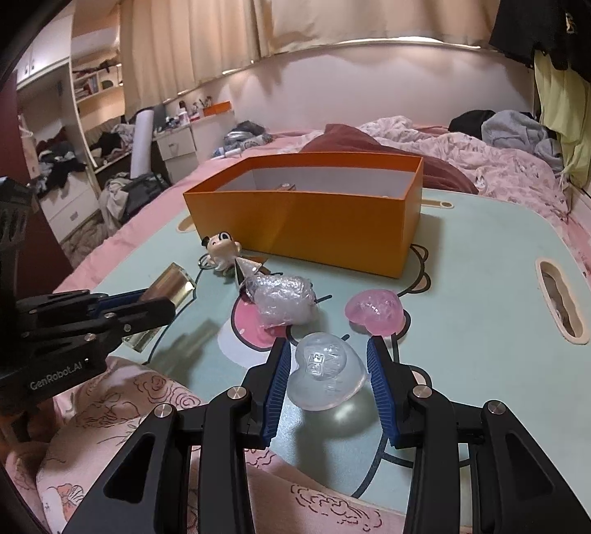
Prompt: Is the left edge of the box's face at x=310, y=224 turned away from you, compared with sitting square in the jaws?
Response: Yes

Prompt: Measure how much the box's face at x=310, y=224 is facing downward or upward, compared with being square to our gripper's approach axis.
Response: 30 degrees downward

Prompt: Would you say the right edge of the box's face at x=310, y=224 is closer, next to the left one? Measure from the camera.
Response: Yes

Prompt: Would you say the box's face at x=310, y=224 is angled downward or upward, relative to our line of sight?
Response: Downward

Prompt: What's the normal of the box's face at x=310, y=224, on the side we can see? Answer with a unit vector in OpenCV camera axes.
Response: [-0.46, 0.62, -0.64]

